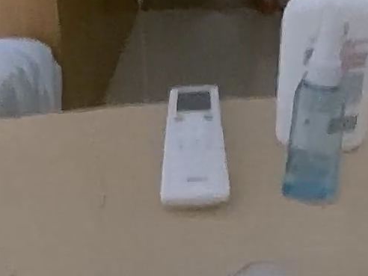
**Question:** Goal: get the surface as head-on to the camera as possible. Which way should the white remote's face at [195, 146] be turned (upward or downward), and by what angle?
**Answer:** turn it downward by 59°

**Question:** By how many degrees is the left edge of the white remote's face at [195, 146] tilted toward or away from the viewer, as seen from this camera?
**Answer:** away from the viewer by 4°

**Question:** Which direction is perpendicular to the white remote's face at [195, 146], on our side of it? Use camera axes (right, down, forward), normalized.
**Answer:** (-0.05, -0.87, -0.49)

